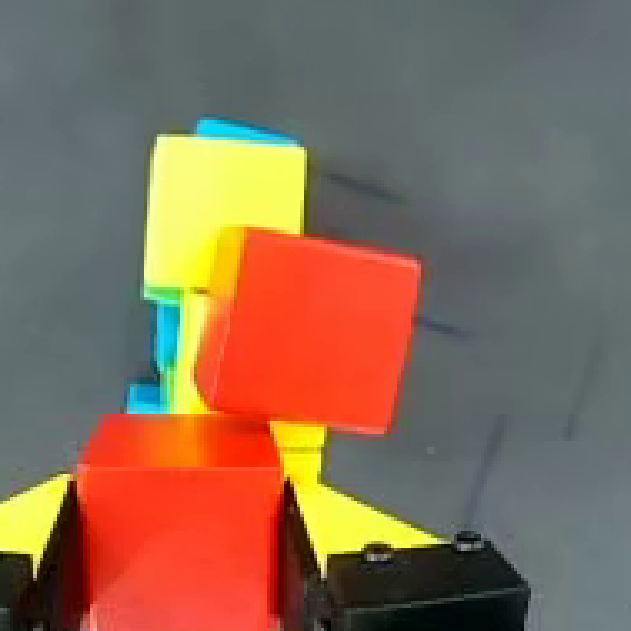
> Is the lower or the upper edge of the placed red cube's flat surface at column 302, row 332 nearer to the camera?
upper
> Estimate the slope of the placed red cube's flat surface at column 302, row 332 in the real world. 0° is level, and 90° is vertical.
6 deg
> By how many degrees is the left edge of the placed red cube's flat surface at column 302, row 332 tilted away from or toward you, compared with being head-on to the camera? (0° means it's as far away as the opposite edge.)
toward by 11 deg
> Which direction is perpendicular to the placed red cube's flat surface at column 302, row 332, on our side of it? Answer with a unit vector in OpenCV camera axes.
x=0.21, y=0.19, z=-0.96
